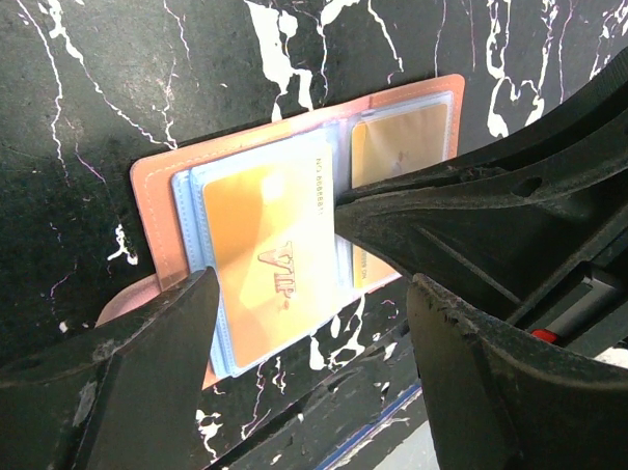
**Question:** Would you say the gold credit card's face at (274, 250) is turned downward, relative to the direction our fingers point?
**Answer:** No

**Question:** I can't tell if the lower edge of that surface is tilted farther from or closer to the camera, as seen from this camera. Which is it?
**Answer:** Farther from the camera

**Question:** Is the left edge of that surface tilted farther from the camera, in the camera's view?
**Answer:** No

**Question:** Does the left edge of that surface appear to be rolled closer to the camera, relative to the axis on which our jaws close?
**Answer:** Yes

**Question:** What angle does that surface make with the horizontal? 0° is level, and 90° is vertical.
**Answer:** 4°

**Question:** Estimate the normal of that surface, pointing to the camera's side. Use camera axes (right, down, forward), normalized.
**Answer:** (0.58, 0.38, -0.72)

